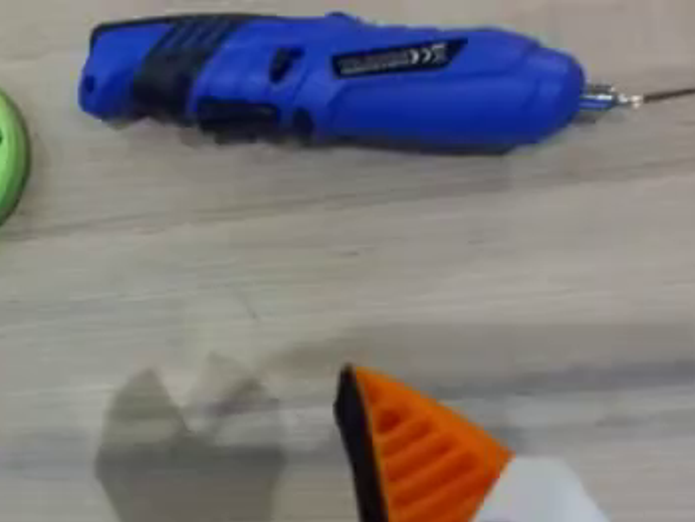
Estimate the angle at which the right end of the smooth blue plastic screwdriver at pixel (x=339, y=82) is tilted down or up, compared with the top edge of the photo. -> Down by 4 degrees.
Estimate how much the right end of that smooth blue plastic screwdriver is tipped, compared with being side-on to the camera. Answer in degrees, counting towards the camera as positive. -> -2
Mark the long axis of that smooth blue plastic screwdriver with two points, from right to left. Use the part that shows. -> (x=640, y=106) and (x=81, y=62)
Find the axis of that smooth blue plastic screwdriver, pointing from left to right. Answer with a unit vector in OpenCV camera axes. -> x=0.99, y=0.14, z=0.07
